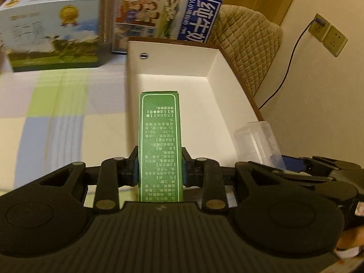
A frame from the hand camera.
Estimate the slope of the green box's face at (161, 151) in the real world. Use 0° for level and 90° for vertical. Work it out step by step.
Normal (right, down, forward): [0.11, -0.25, -0.96]
Up: [0.28, -0.50, -0.82]
Result: 19 degrees

